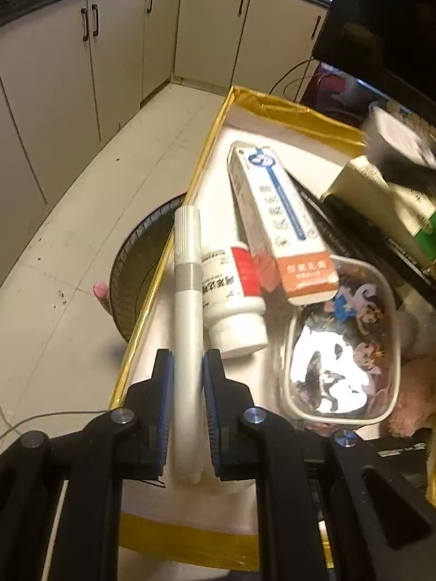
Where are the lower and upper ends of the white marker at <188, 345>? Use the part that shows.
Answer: <191, 484> and <186, 204>
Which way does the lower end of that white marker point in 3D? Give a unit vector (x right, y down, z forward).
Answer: [0.06, 0.93, -0.36]
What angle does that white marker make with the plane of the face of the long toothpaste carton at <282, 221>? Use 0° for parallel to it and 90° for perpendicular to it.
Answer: 11 deg
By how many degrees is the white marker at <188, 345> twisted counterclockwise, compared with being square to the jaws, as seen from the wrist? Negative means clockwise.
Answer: 1
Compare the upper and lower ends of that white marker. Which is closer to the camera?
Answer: lower
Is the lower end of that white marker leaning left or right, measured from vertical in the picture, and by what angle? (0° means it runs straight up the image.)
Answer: 1 deg right
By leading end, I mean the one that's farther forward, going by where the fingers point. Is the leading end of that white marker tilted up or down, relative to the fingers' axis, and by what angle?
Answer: 51 deg up
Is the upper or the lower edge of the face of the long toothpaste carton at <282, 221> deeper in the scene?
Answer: upper
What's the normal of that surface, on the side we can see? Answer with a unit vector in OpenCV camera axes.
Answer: [-0.02, -0.54, -0.84]
